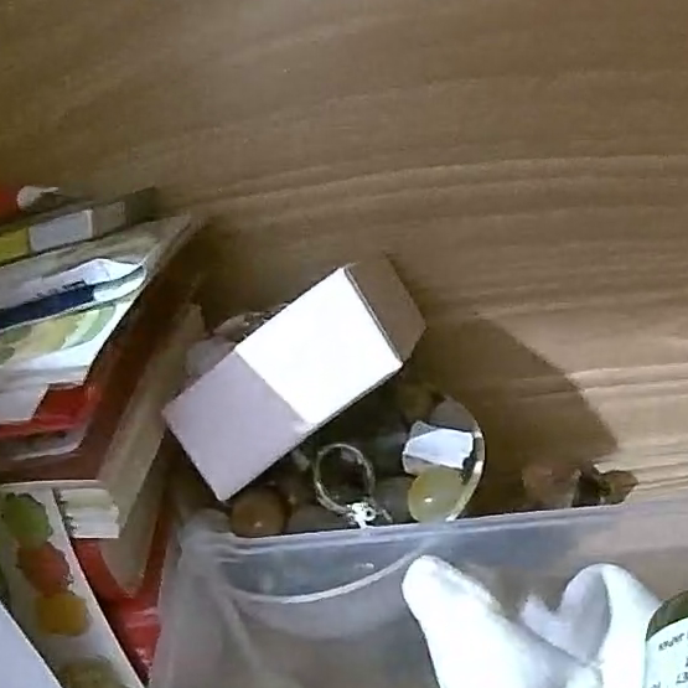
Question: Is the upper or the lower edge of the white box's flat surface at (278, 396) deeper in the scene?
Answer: The lower edge.

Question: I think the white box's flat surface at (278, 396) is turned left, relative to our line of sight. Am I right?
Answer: Yes.

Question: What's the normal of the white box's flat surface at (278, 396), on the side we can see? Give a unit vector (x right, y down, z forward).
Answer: x=-0.17, y=0.21, z=-0.96

